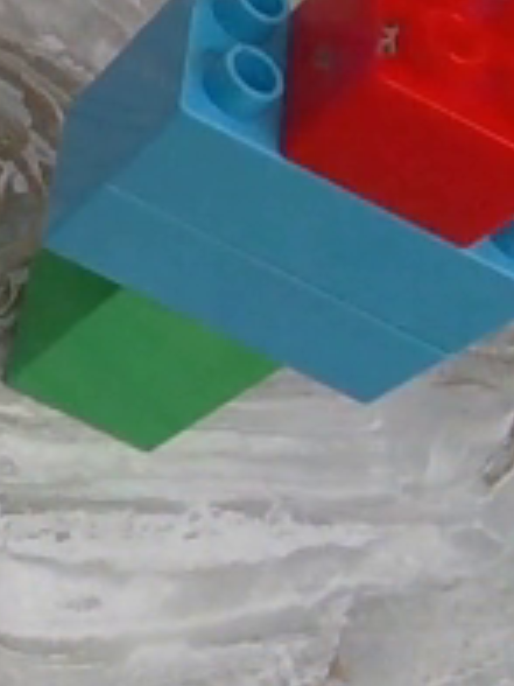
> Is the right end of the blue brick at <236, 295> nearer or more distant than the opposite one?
more distant
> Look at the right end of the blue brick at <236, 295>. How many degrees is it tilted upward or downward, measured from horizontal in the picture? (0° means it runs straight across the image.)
down by 26 degrees
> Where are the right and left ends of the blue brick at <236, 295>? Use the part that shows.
<427, 390> and <61, 208>
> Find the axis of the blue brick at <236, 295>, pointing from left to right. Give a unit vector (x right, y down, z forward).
(0.83, 0.44, 0.33)
